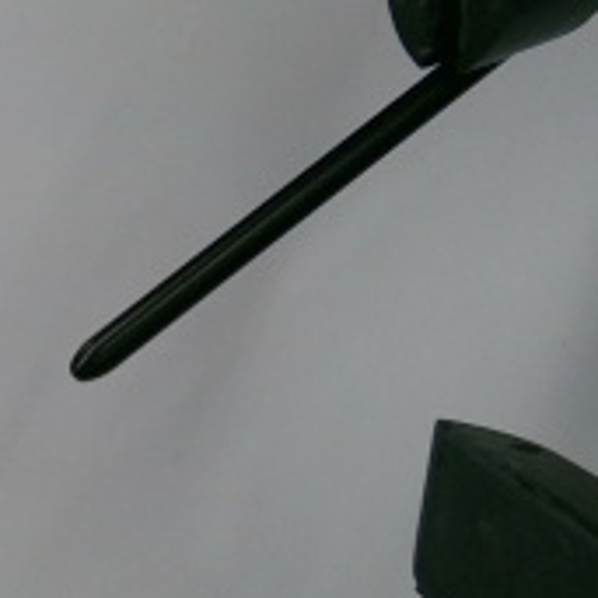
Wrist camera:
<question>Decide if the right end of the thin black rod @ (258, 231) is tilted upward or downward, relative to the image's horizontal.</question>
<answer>Upward</answer>
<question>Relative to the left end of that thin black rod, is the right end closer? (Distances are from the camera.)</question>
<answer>Nope</answer>
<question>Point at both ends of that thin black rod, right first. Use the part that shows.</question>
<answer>(483, 53) and (75, 376)</answer>
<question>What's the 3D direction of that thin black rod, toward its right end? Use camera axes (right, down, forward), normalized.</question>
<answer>[0.73, -0.60, 0.32]</answer>
